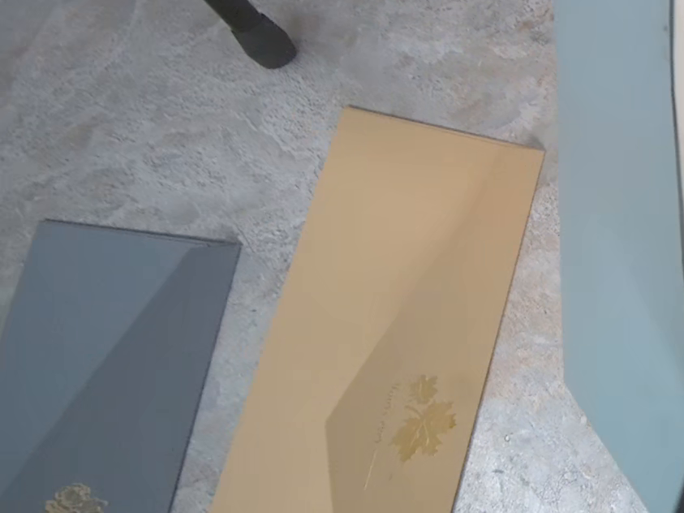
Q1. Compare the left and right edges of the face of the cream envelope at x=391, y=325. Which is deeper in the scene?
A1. The left edge

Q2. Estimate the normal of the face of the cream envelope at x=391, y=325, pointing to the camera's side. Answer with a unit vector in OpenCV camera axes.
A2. x=-0.62, y=0.03, z=-0.78

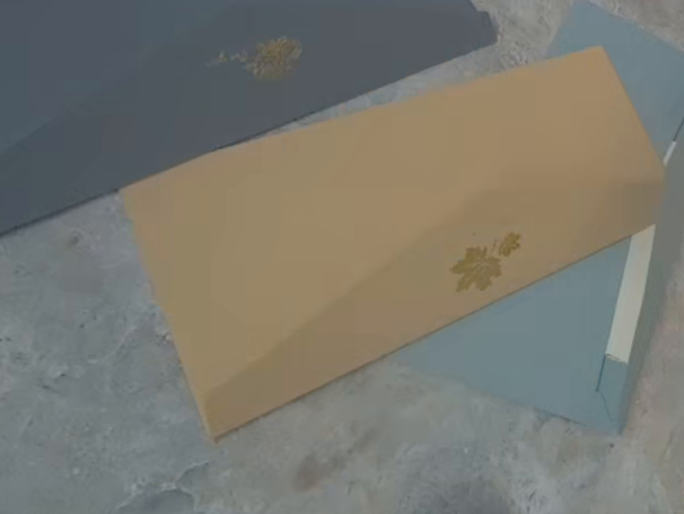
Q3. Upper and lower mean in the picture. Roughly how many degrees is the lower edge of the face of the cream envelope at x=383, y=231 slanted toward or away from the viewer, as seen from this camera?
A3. Toward the viewer by 21°

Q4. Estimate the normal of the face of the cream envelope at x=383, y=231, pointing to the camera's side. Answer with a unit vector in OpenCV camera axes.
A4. x=0.06, y=-0.33, z=-0.94

